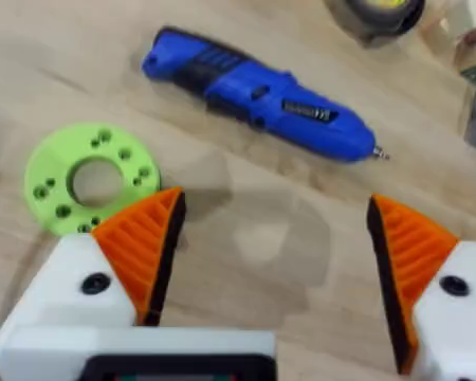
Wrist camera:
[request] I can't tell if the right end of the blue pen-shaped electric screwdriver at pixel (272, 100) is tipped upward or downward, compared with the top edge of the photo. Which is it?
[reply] down
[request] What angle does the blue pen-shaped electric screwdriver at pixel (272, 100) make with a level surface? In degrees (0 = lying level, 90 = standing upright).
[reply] 4 degrees
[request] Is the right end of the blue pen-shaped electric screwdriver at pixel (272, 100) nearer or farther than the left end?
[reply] farther
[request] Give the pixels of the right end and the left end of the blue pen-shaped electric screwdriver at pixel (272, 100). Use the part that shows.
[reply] (386, 158) and (151, 40)
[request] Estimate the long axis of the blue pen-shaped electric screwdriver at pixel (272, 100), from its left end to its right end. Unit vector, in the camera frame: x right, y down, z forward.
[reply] [0.90, 0.40, 0.15]
